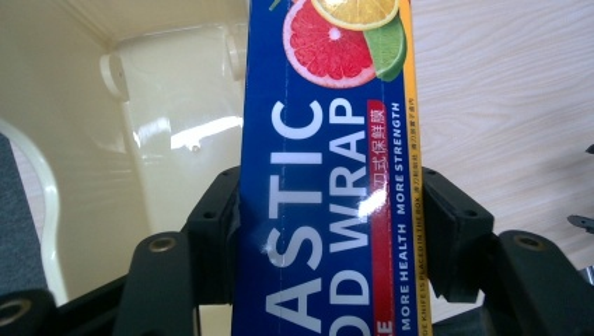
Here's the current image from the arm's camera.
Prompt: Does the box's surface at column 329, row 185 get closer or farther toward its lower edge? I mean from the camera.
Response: Closer.

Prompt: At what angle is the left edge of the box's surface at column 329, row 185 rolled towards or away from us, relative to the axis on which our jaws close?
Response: 1° towards us.

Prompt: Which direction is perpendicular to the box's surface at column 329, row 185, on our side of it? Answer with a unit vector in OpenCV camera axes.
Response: (0.01, -0.20, -0.98)

